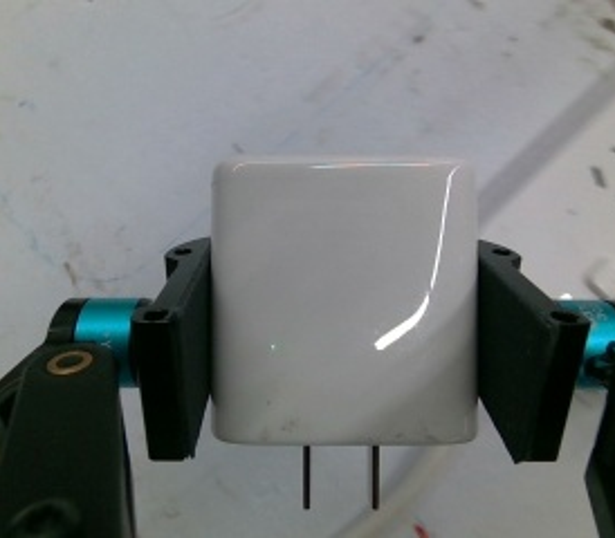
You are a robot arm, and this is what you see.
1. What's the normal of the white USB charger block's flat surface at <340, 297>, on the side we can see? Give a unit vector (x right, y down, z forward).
x=0.03, y=0.03, z=-1.00
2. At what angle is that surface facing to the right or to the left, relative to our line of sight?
right by 6°
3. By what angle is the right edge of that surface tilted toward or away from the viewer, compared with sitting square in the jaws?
0°
